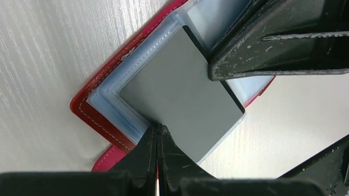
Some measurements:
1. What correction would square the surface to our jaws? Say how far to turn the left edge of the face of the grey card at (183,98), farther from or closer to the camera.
Turn it farther from the camera by 24°
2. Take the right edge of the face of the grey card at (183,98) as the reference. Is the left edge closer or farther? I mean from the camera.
Closer
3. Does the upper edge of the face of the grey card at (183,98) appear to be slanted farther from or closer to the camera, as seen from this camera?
Closer
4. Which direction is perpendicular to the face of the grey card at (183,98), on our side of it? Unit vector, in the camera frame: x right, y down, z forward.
[0.45, 0.32, -0.83]
